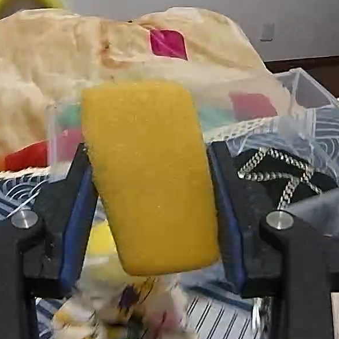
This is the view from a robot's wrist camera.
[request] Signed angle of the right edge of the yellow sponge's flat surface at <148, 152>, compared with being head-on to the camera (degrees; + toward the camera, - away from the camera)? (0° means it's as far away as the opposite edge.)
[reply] -5
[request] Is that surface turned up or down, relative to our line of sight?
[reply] Up.
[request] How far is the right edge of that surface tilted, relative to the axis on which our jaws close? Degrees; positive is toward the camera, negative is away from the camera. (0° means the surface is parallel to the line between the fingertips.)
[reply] -5
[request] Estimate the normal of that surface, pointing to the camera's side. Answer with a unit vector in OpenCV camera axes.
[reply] [0.14, -0.16, -0.98]
